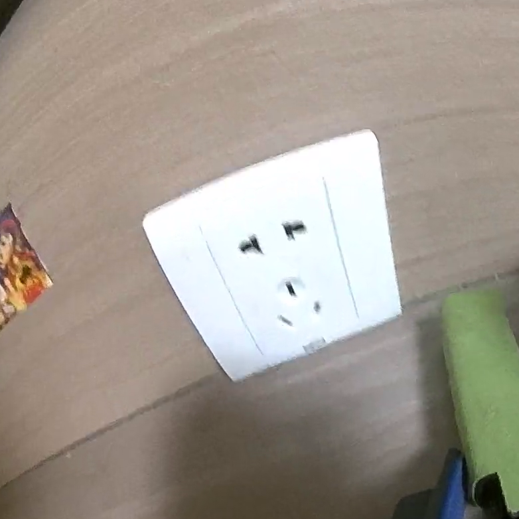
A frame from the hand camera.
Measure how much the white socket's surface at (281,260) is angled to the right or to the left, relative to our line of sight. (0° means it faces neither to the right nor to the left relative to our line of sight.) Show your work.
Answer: Normal (right, down, forward): [0.03, 0.48, -0.88]
Result: right by 5°
